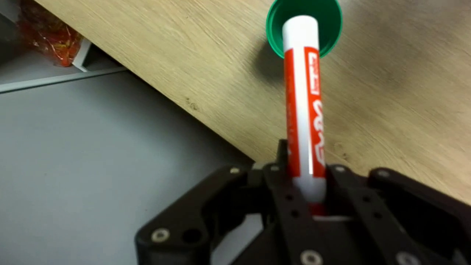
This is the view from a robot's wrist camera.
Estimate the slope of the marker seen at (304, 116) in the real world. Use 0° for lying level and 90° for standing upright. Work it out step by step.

Ends: upper (299, 15); lower (310, 213)
Axis, lower to upper (right, down, forward): [-0.03, -0.99, 0.13]
Up: [-0.18, 0.29, -0.94]
Result: 24 deg.

